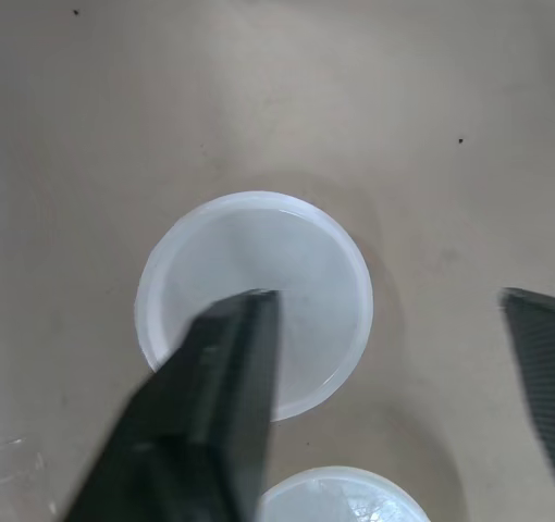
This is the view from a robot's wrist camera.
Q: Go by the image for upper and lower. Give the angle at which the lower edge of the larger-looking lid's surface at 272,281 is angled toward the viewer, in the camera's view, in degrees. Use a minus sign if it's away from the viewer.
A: 8
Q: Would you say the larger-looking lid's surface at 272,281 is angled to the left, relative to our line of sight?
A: Yes.
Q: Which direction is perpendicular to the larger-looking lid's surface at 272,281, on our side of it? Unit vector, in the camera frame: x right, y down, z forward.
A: [-0.14, -0.18, -0.97]
